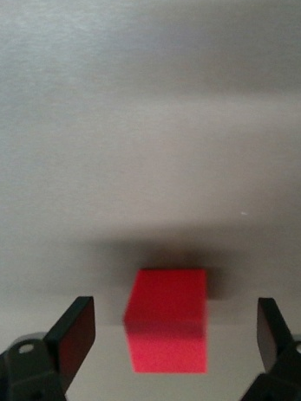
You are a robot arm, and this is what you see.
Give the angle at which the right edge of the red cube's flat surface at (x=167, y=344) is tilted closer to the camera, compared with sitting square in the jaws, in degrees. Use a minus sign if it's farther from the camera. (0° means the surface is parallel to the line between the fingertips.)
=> 4
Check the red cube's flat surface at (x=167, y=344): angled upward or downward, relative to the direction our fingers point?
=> Down.
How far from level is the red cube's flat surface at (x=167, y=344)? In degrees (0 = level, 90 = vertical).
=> 3°.
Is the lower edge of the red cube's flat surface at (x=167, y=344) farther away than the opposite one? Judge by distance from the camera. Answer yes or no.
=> Yes.
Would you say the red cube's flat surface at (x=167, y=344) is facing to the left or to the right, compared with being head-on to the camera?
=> Left.
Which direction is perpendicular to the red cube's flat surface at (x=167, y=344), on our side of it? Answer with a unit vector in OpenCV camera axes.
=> x=-0.19, y=0.38, z=-0.90
